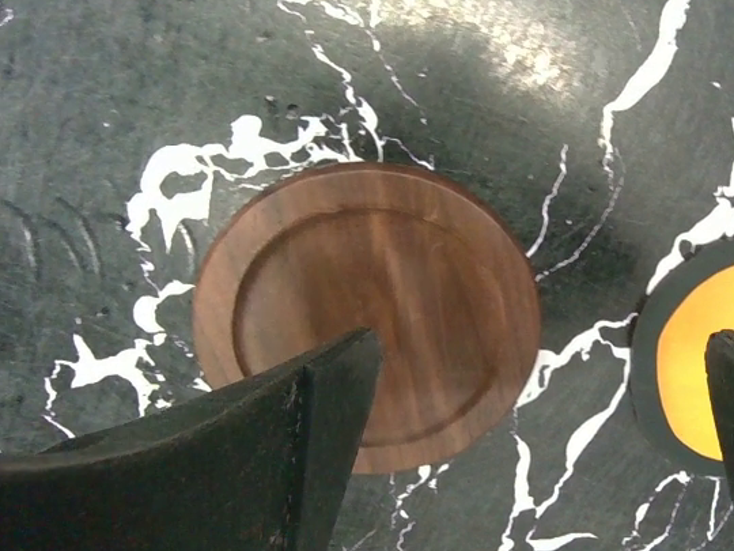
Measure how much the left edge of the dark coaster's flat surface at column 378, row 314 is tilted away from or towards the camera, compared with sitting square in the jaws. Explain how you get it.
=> Normal (right, down, forward): x=-0.06, y=0.29, z=-0.95
Line between the fingertips: x=0.95, y=0.00, z=-0.31
Result: 14 degrees towards
